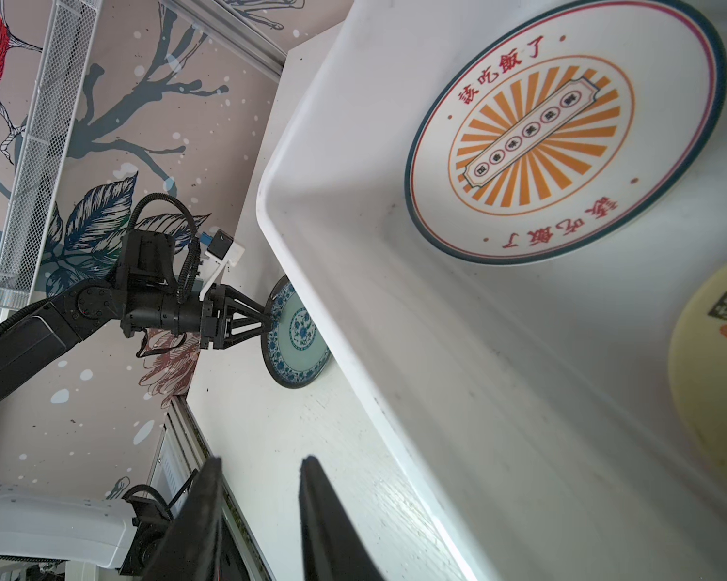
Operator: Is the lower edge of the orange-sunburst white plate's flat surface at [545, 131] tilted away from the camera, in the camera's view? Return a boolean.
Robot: False
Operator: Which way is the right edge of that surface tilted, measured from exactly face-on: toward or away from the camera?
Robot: Toward the camera.
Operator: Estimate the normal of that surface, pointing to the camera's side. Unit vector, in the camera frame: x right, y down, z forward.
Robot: (-0.62, -0.16, -0.77)
